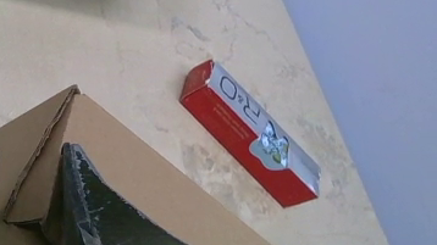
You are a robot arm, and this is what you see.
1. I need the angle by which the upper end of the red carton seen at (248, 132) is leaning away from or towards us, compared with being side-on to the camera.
30° towards
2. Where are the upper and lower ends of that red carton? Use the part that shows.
(190, 71) and (312, 200)
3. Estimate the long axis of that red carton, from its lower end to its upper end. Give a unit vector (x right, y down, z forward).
(-0.61, -0.66, -0.43)
